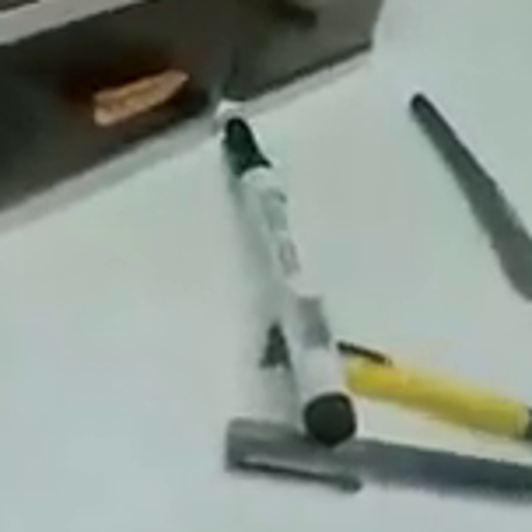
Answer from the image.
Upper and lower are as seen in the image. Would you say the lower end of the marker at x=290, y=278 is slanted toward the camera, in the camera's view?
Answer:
yes
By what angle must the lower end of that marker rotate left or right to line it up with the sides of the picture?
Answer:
turn it 18 degrees left
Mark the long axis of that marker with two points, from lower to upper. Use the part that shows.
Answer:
x=336, y=444 and x=230, y=118
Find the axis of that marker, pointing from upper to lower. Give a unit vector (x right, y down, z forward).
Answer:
[0.21, 0.68, -0.71]
